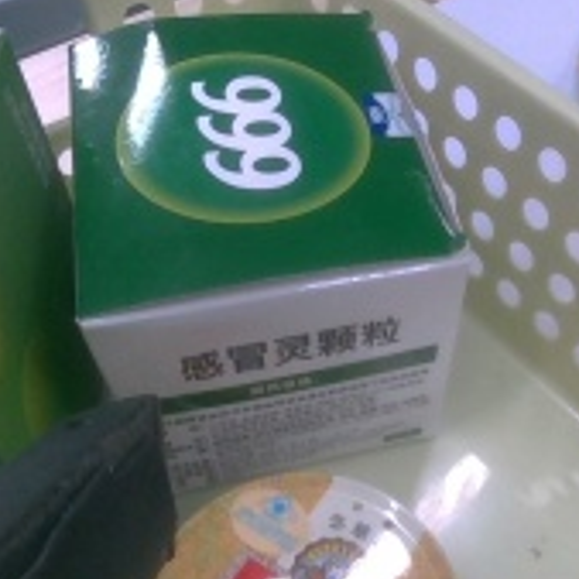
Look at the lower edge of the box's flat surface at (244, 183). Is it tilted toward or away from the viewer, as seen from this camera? toward the viewer
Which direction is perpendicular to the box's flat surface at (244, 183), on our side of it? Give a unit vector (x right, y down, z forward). [-0.05, -0.62, -0.78]
